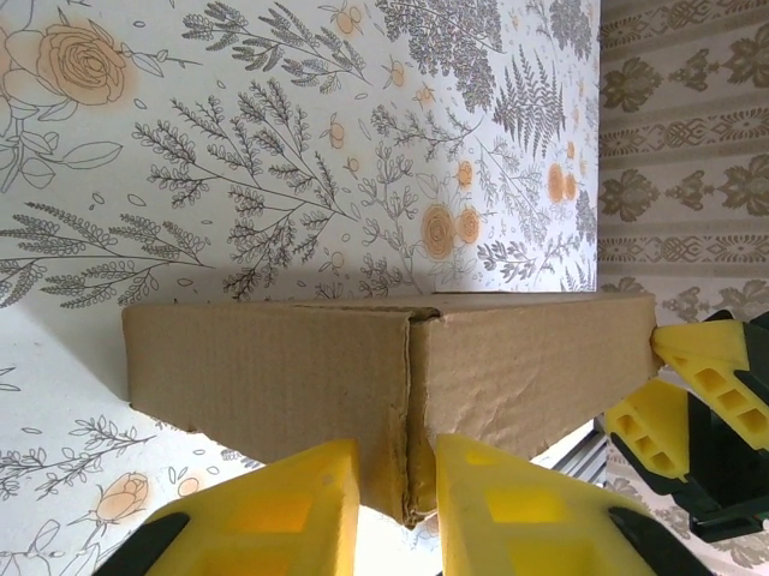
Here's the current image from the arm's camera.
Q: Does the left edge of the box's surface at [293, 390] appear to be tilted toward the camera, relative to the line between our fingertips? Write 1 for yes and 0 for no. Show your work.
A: Normal (right, down, forward): [-0.65, 0.05, -0.76]
Line between the fingertips: [1.00, -0.02, -0.02]
Result: 0
